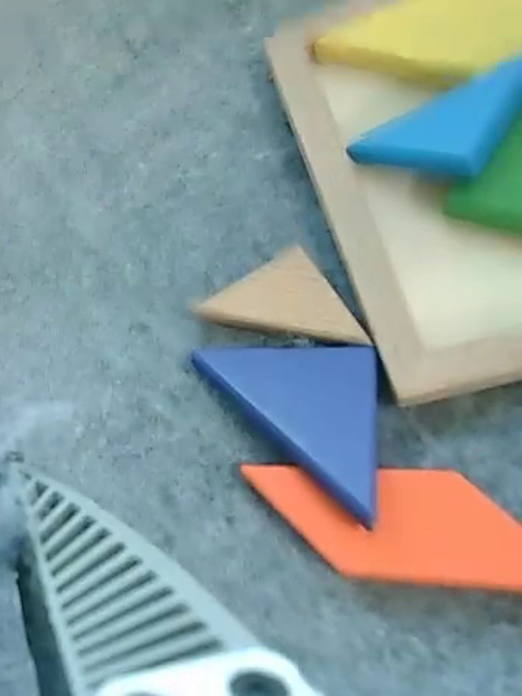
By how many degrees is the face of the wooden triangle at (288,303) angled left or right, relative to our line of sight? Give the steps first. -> Normal (right, down, forward): [-0.15, -0.30, -0.94]
Result: 8 deg left
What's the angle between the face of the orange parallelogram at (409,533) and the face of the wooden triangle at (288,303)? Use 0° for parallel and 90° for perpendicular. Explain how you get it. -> Normal (right, down, forward): [-0.15, -0.35, -0.92]
Other normal: [-0.15, -0.30, -0.94]
Result: 3 deg
